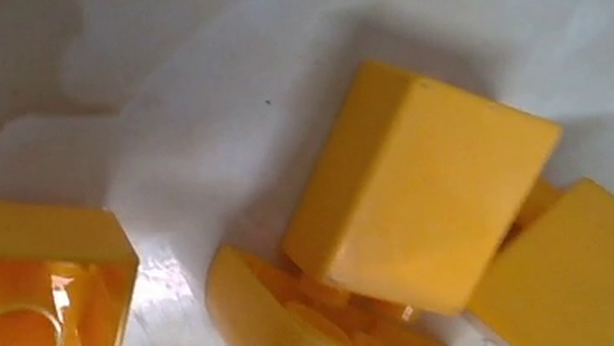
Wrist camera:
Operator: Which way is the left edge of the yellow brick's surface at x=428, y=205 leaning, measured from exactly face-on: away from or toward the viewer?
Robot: Toward the viewer.
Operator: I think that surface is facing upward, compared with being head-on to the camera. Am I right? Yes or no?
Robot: No.
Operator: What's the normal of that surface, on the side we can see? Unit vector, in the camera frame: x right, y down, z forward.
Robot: x=0.45, y=0.32, z=-0.83
